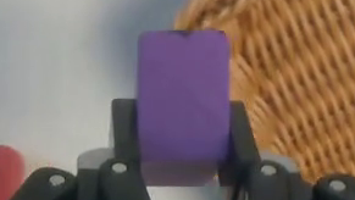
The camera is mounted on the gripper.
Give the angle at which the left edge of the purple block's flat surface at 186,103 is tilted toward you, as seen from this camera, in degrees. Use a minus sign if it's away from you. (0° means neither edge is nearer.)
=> 8
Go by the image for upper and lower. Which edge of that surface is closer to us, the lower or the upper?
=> Lower
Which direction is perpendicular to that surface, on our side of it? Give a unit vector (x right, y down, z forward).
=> (0.12, -0.27, -0.95)
